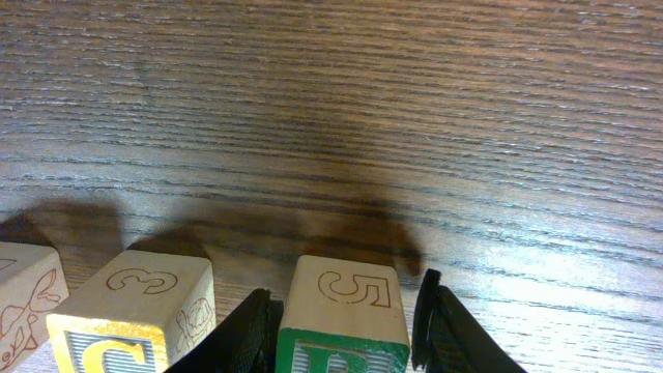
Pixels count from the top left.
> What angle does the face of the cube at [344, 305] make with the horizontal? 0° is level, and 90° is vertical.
87°
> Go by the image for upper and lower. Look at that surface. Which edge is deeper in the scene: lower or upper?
the upper edge
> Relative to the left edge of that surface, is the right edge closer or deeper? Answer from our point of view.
deeper
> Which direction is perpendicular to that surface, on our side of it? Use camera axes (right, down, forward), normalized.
(0.10, -0.92, -0.38)
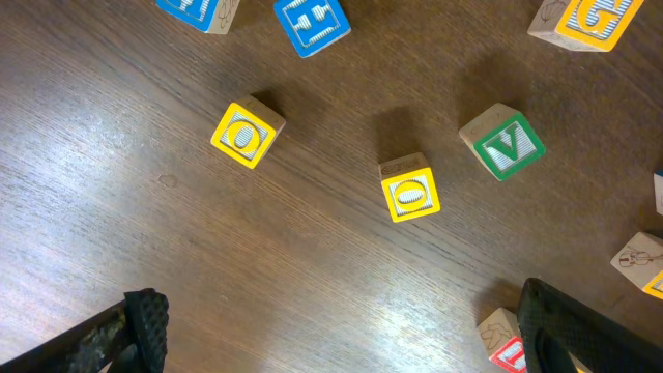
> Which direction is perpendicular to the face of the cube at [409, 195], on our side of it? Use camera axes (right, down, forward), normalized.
(-0.07, 0.37, -0.92)
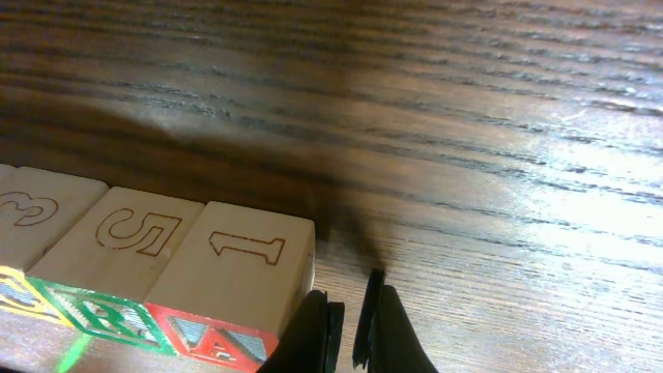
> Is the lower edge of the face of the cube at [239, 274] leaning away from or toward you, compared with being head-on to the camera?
toward me
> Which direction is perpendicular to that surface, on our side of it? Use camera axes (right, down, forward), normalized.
(0.07, -0.67, -0.74)
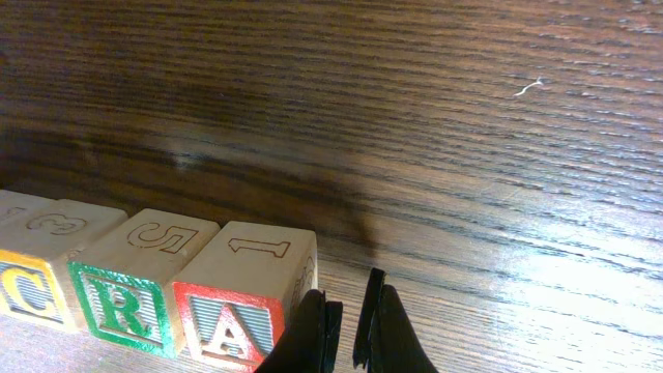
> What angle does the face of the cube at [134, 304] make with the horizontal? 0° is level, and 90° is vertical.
2°
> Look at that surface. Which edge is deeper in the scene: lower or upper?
the lower edge
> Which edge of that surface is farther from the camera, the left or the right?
the left edge
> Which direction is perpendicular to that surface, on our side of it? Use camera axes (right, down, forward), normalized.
(-0.20, 0.38, -0.90)
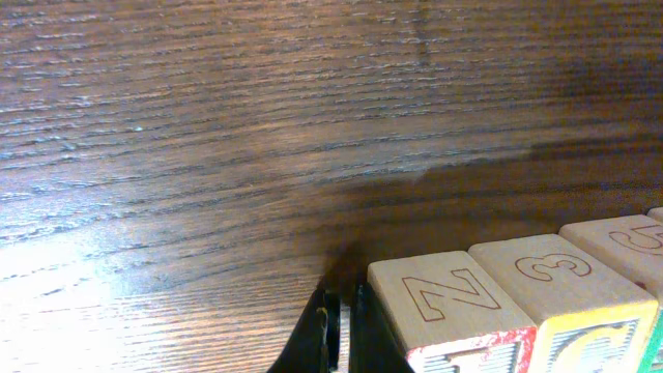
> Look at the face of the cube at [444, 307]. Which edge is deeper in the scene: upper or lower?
the upper edge
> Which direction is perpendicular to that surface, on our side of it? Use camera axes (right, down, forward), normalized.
(-0.02, -0.89, -0.46)
